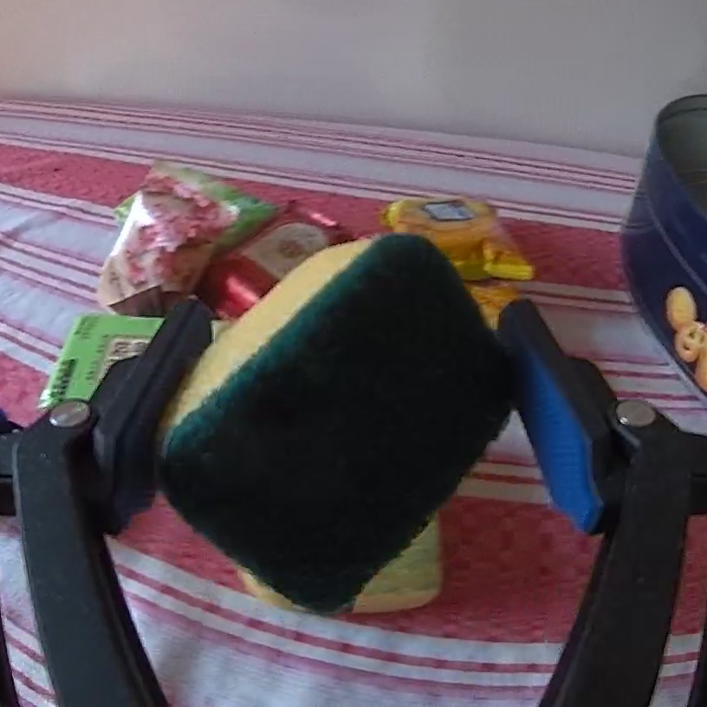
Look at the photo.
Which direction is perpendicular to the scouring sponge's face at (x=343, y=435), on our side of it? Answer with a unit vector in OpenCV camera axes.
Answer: x=0.42, y=0.07, z=-0.91
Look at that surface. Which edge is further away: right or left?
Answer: the right edge
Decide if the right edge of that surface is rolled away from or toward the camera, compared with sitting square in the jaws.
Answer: away from the camera
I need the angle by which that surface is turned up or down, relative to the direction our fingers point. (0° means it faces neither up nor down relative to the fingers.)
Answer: up by 31 deg
